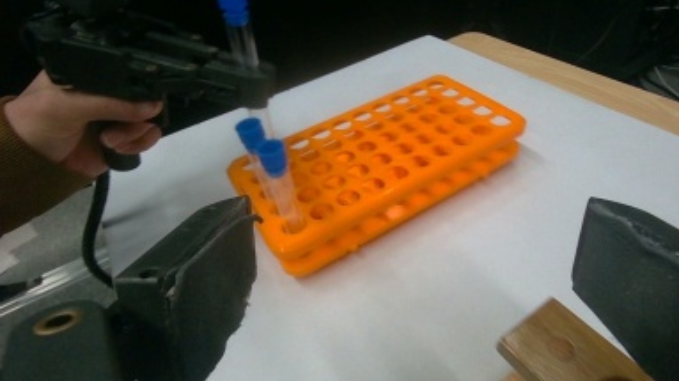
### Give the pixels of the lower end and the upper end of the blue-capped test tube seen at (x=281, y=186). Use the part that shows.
(x=294, y=232) and (x=267, y=140)

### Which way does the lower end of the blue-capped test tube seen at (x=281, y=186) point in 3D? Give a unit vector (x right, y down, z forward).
[0.09, 0.68, 0.72]

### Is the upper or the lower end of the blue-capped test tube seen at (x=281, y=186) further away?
Lower

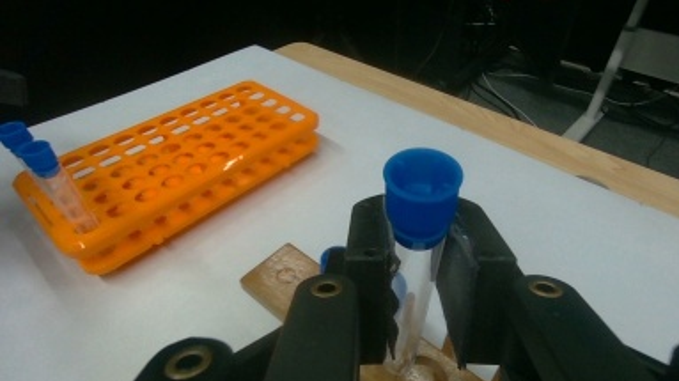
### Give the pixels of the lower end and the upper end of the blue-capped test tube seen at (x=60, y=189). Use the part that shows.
(x=89, y=231) and (x=27, y=143)

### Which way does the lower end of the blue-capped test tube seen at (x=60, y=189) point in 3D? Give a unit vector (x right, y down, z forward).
[-0.05, 0.69, 0.72]

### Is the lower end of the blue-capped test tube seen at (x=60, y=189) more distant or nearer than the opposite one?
More distant

